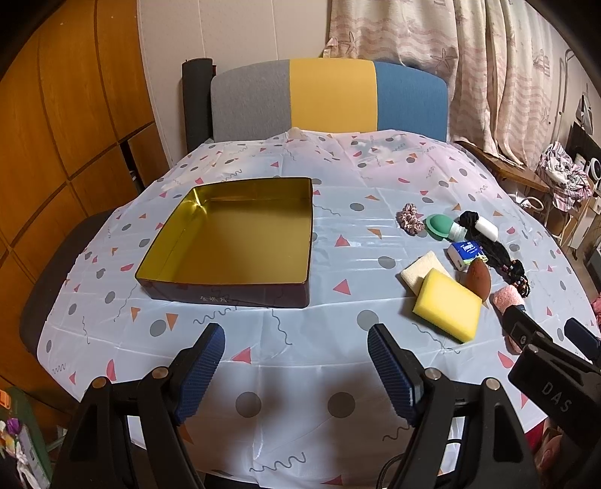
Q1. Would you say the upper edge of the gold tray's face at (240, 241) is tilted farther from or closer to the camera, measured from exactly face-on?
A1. Farther

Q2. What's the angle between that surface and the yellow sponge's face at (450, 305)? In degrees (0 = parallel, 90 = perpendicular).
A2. 12 deg

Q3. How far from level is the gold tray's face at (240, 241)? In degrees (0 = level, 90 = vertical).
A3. 1 deg

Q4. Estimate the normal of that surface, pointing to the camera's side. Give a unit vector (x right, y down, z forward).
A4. x=-0.06, y=-0.72, z=-0.69

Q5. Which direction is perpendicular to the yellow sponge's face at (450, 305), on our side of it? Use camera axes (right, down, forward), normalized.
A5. x=-0.04, y=-0.56, z=-0.83

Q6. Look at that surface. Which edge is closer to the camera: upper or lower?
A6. Lower

